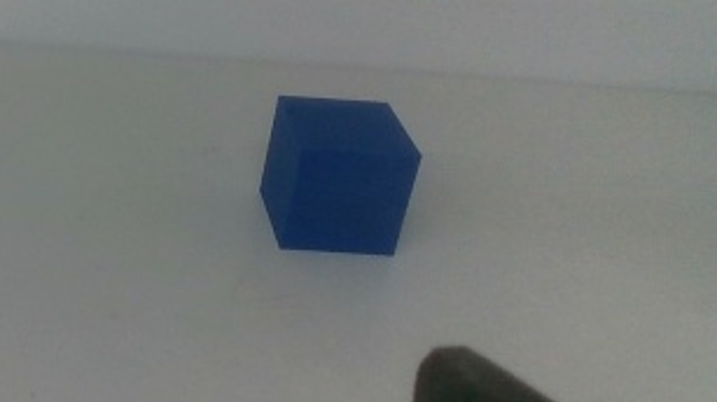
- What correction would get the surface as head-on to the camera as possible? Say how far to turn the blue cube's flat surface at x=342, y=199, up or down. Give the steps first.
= Normal (right, down, forward): (0.16, 0.56, -0.82)
Result: turn it up by 34°
